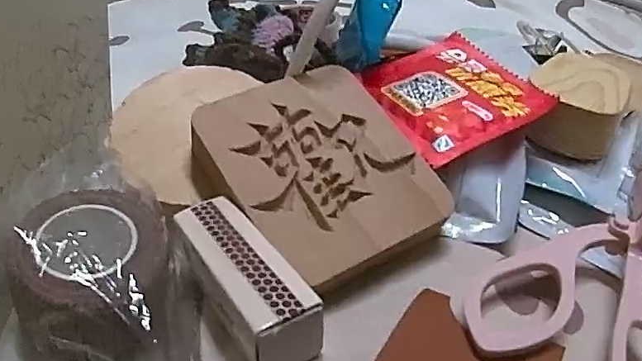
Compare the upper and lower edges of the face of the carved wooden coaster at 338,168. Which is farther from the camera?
the upper edge
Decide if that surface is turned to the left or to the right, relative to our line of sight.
to the right
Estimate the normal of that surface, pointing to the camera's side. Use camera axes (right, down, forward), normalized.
[0.17, -0.58, -0.80]
